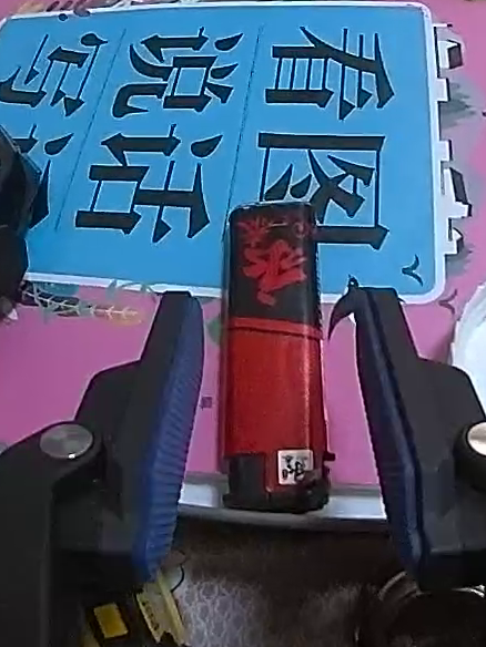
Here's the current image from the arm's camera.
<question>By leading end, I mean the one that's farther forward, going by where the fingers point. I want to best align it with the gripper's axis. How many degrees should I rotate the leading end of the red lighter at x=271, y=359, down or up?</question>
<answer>turn it 35° down</answer>
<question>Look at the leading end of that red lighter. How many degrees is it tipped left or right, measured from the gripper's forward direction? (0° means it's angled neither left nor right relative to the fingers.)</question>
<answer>3° left</answer>
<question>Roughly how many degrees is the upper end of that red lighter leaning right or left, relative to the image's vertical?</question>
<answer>2° left</answer>
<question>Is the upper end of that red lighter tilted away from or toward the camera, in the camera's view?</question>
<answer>away</answer>
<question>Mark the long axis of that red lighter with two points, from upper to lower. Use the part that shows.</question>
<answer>x=265, y=204 and x=277, y=512</answer>
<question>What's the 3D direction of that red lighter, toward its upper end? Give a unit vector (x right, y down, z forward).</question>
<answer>x=-0.01, y=-0.91, z=0.42</answer>
